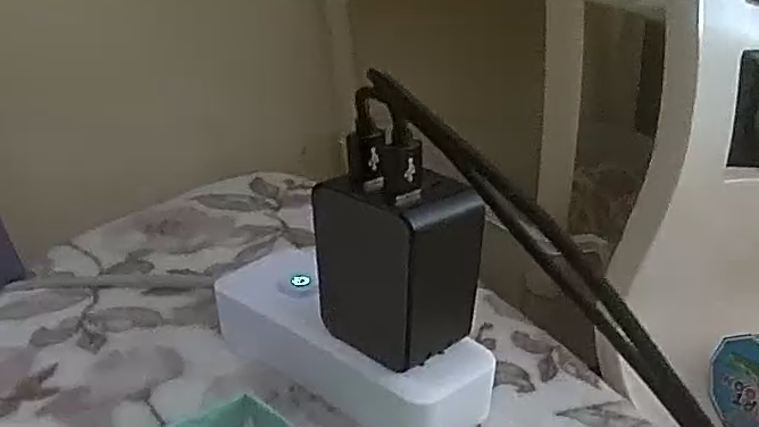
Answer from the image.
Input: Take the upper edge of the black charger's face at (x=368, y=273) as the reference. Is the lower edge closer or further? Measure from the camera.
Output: further
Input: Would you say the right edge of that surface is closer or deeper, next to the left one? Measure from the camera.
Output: closer
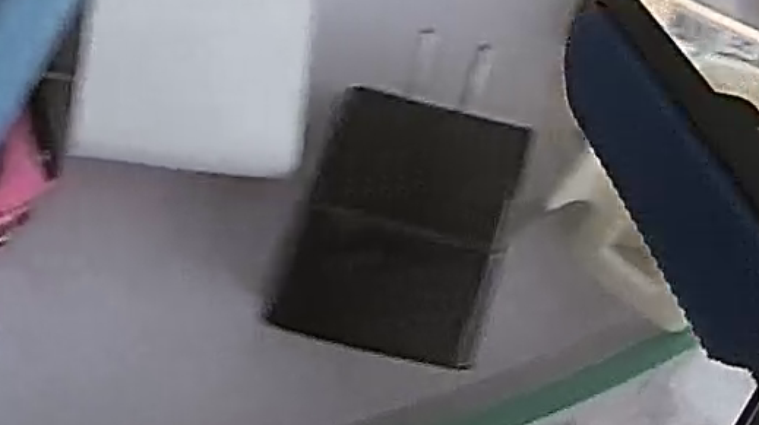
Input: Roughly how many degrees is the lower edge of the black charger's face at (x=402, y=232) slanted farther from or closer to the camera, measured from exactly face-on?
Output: farther by 5°
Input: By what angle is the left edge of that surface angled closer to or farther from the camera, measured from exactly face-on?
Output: closer by 10°
